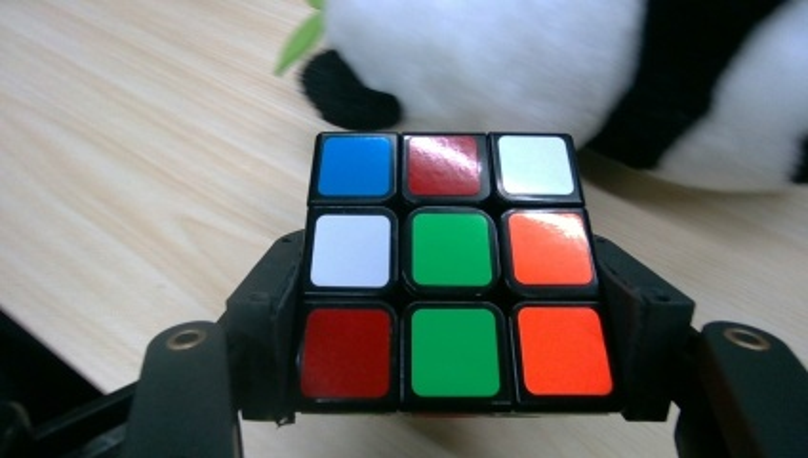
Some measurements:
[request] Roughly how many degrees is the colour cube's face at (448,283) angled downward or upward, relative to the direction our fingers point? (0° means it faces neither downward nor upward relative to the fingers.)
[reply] Up by 42°.
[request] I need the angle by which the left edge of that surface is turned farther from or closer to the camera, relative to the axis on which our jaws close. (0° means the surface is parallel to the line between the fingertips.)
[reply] 0°.
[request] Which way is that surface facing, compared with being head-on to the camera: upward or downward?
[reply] Up.
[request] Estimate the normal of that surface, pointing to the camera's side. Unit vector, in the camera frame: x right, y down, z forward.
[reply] x=0.01, y=-0.41, z=-0.91
